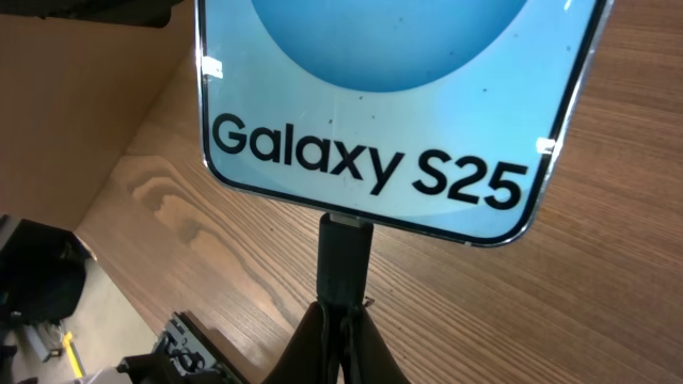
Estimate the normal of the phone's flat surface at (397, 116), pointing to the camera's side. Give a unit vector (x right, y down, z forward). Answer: (-0.25, 0.34, -0.91)
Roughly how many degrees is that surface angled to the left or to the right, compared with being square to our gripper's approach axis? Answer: Left by 15 deg
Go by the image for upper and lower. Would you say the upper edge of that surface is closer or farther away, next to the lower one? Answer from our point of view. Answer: Closer
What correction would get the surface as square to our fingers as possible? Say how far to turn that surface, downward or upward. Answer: Turn it down by 4 deg
